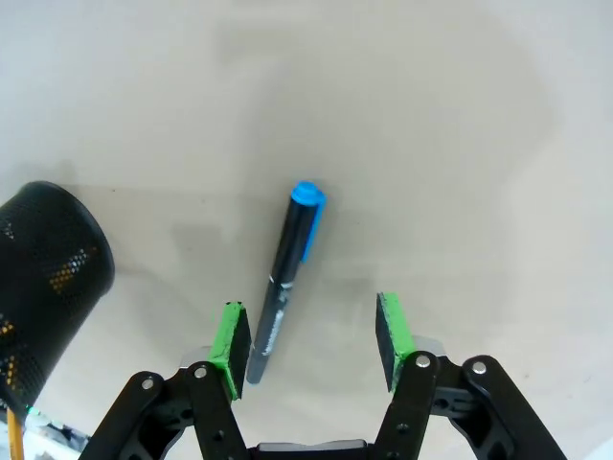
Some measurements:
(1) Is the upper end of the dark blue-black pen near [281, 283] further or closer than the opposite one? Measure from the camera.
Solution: closer
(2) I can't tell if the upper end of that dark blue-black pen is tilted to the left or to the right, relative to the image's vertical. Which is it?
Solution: to the right
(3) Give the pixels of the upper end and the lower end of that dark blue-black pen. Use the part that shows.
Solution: [313, 183] and [250, 383]
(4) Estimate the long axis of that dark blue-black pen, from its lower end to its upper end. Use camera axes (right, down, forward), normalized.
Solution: (0.27, -0.81, -0.52)
